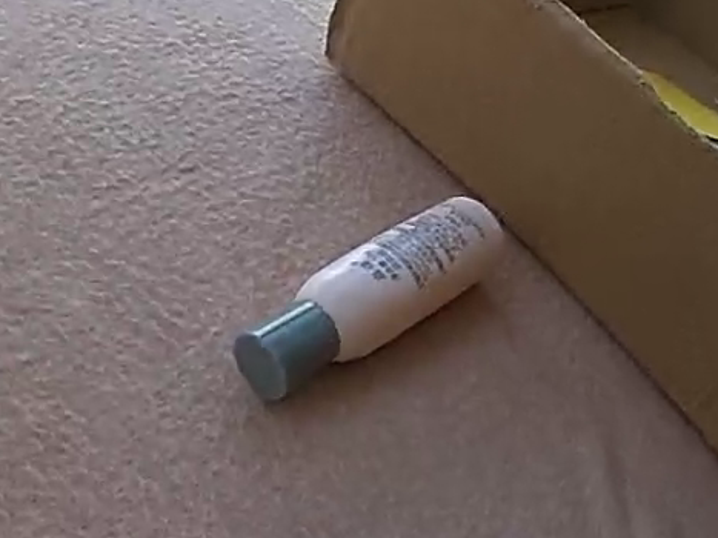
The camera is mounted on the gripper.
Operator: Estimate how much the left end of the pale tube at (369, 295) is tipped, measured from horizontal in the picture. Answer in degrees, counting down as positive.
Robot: 34
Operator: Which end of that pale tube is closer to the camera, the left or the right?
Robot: the left end
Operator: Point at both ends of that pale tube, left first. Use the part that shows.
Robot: (245, 378) and (493, 214)
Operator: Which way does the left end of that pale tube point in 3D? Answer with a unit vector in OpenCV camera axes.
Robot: x=-0.70, y=0.45, z=-0.56
